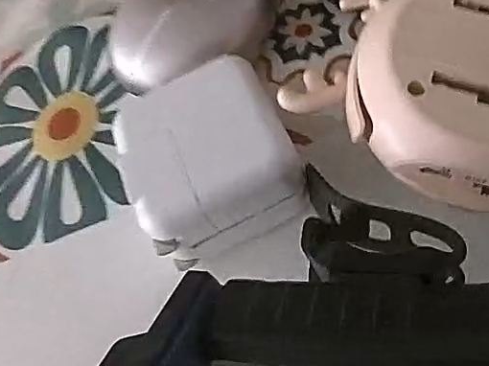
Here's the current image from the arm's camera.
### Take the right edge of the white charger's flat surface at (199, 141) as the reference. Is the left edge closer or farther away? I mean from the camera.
farther away

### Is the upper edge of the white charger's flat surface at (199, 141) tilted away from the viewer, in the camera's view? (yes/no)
yes

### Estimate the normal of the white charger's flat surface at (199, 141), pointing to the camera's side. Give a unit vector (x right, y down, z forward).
x=-0.28, y=-0.40, z=-0.87

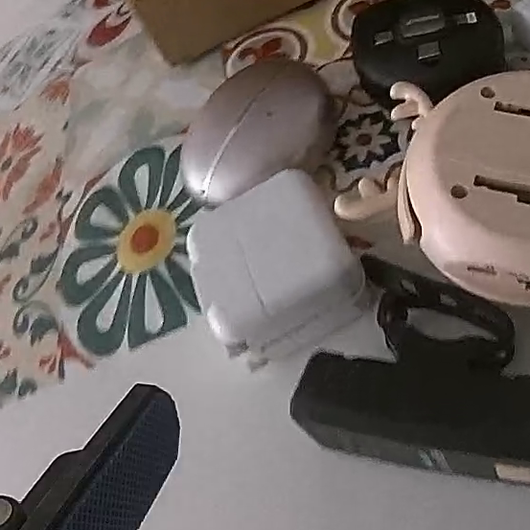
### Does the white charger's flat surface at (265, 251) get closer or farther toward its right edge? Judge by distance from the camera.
closer

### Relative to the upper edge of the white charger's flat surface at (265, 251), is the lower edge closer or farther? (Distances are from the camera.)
closer

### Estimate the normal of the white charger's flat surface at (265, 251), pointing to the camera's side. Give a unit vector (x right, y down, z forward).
x=-0.41, y=-0.42, z=-0.81

